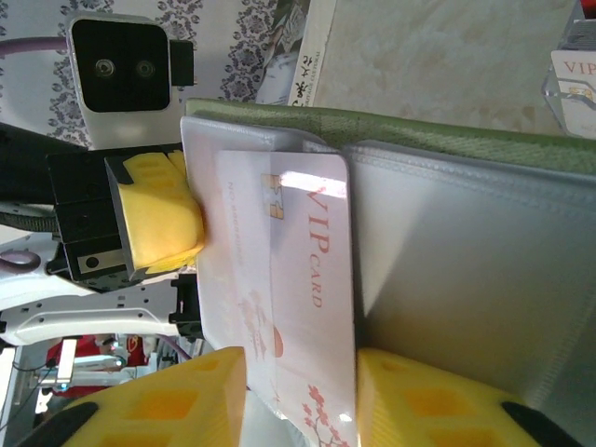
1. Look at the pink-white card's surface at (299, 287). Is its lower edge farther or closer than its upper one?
farther
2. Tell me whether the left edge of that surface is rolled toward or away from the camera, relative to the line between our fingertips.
away
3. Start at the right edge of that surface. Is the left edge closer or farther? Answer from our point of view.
farther
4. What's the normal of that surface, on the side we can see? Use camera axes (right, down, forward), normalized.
(-0.75, 0.22, -0.63)
